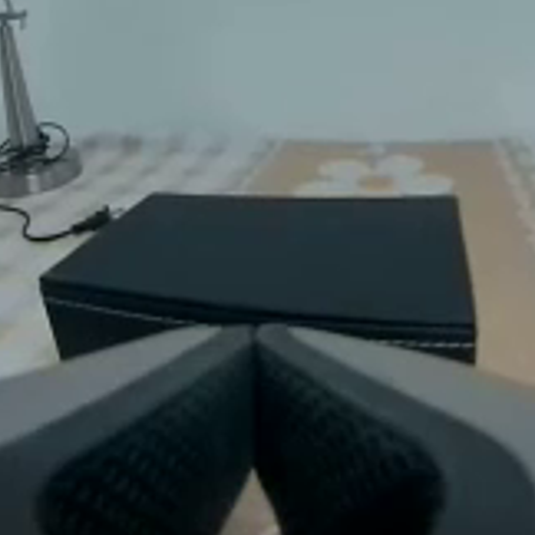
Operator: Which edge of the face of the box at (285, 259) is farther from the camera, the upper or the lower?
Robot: Upper
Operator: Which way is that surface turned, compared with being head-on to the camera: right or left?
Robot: Left
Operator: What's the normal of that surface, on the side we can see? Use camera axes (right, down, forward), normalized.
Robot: (-0.09, -0.86, -0.50)
